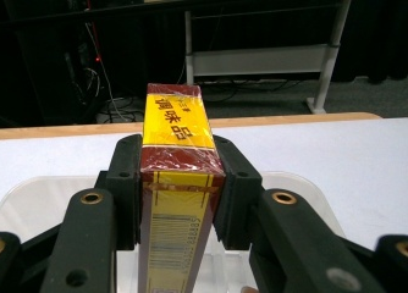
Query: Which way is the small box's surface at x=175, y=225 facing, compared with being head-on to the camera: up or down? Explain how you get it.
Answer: Normal (right, down, forward): (0.14, 0.56, -0.82)
Result: down
